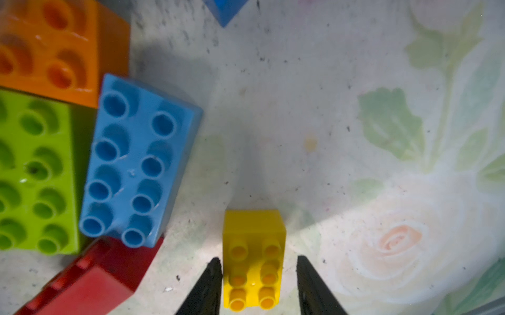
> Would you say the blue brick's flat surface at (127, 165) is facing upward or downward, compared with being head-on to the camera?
downward
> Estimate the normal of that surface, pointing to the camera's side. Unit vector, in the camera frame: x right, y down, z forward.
x=0.02, y=0.29, z=-0.96
